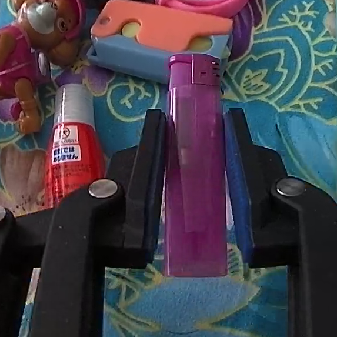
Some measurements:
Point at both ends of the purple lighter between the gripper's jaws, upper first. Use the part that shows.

[191, 53] and [196, 277]

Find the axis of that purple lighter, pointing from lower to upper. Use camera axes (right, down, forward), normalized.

x=0.01, y=-0.97, z=0.23

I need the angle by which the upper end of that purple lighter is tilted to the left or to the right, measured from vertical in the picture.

1 degree left

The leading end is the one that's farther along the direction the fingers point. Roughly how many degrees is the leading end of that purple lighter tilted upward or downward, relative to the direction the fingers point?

39 degrees up

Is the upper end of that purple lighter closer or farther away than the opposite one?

farther away

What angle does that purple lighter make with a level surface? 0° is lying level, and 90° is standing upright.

4 degrees

